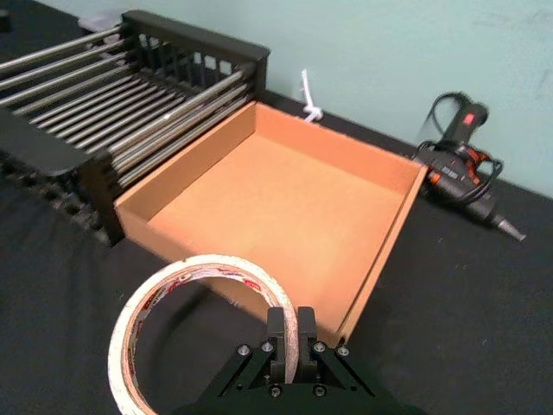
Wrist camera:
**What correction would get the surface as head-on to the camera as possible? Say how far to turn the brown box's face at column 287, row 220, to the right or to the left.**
Turn it to the left by 6°.

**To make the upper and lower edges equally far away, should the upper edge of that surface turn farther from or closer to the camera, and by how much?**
Turn it closer to the camera by 42°.

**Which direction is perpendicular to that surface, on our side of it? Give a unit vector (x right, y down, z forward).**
x=0.06, y=-0.70, z=-0.71

